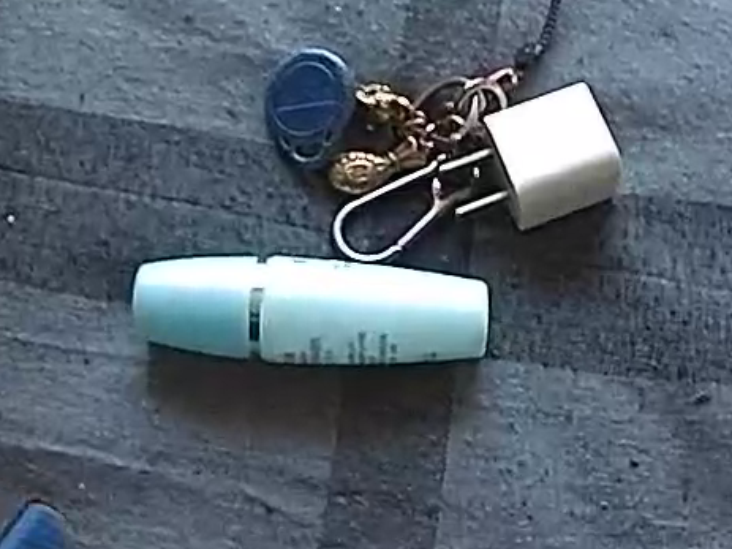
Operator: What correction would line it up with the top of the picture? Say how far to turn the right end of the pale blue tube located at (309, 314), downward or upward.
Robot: Turn it 3° up.
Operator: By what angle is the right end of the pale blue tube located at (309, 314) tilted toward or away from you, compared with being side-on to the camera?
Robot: 5° toward.
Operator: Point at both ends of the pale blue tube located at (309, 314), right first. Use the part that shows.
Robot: (488, 322) and (130, 303)
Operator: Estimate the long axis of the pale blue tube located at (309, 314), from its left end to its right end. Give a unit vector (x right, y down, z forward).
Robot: x=1.00, y=0.05, z=-0.02
